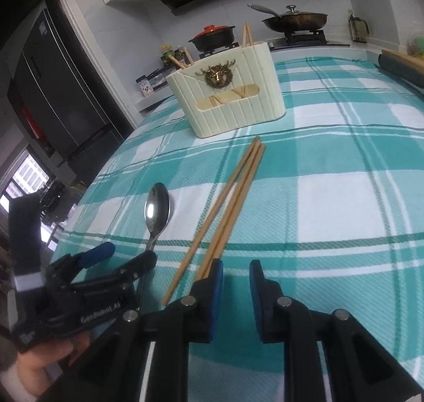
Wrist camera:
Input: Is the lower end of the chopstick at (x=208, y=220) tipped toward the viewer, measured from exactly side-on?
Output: yes
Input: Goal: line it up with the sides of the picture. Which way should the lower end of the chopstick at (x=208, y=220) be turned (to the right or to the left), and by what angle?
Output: turn it 29° right
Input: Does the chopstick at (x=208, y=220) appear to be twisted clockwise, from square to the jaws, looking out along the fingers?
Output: yes
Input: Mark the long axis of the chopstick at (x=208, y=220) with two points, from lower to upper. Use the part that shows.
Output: (x=162, y=305) and (x=258, y=136)
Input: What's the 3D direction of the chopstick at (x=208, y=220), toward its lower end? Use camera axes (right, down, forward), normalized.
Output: [-0.46, 0.76, -0.45]
